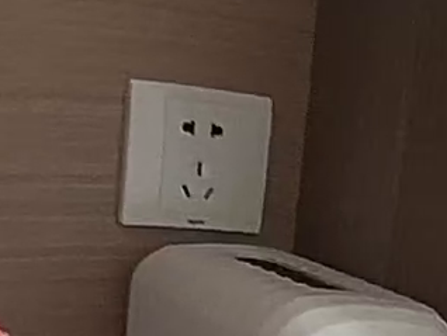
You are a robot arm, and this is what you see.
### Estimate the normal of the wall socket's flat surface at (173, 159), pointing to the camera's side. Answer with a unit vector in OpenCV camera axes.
[0.46, 0.07, -0.89]

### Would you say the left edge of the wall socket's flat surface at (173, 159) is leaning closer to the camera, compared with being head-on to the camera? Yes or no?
Yes

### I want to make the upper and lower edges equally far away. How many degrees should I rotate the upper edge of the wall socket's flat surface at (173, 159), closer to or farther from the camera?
Turn it farther from the camera by 3 degrees

